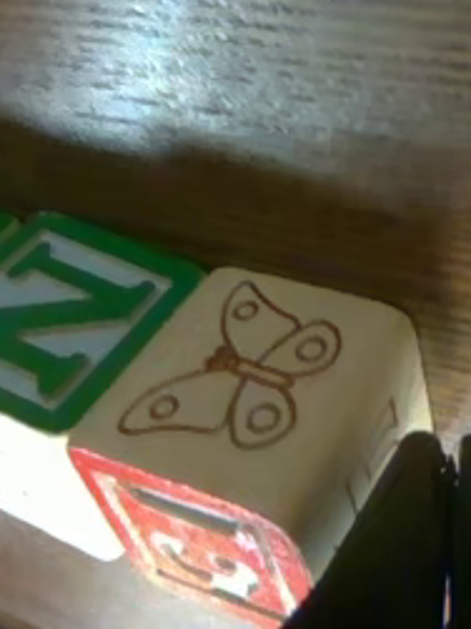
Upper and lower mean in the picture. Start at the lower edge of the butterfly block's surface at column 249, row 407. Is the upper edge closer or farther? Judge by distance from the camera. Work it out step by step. Normal (right, down, forward): x=-0.23, y=-0.65, z=-0.73
Result: Farther
